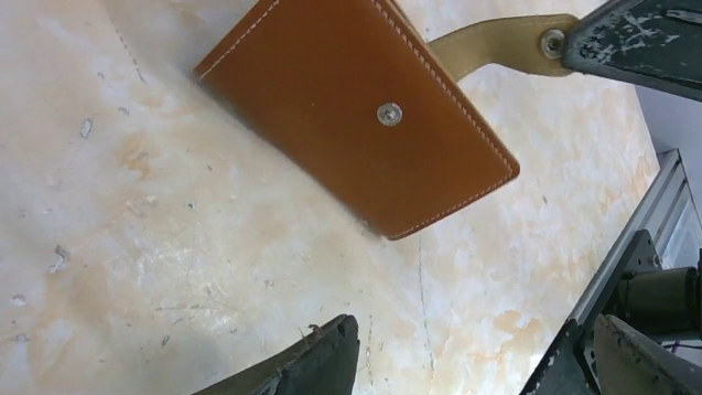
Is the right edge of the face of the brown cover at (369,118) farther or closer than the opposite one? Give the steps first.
Normal (right, down, forward): x=-0.24, y=0.66, z=-0.72
Result: Closer.

